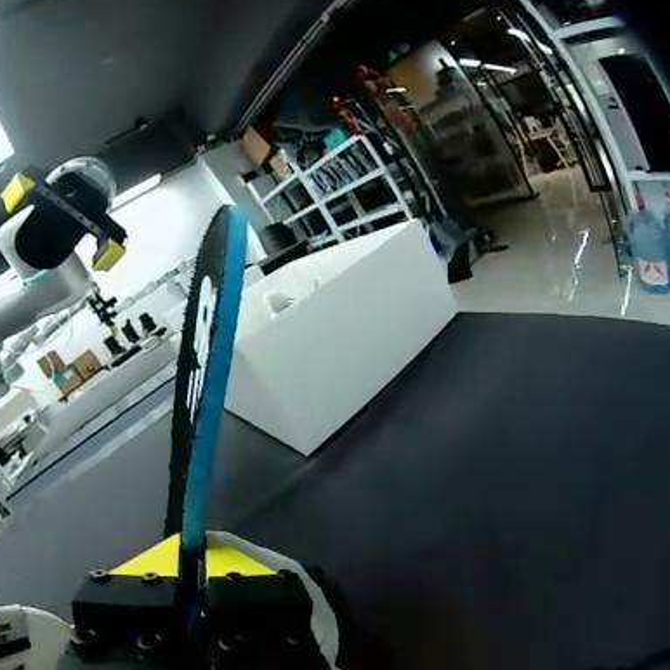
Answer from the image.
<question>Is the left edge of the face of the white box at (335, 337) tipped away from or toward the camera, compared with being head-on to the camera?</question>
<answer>toward</answer>
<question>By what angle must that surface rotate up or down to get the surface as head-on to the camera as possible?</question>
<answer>turn it 4 degrees up</answer>
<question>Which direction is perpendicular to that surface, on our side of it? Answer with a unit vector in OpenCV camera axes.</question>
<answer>(0.60, 0.05, -0.80)</answer>
